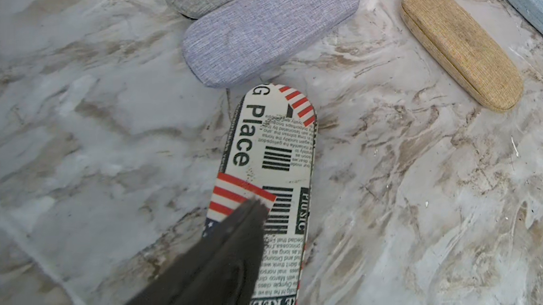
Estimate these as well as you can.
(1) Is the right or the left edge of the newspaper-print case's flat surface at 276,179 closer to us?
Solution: the left edge
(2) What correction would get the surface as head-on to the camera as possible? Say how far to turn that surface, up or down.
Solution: turn it down by 10°
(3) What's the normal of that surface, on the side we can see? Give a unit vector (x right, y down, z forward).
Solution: (0.21, -0.23, -0.95)
